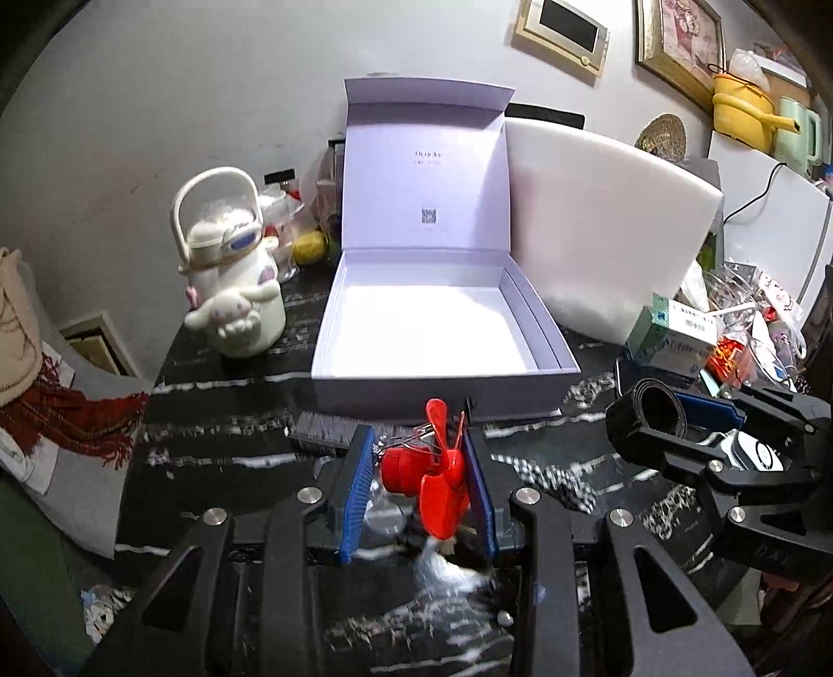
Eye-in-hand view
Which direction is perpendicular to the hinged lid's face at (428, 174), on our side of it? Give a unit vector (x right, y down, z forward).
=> (0.07, 0.17, -0.98)
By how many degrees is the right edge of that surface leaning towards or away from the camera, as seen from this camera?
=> 7 degrees away
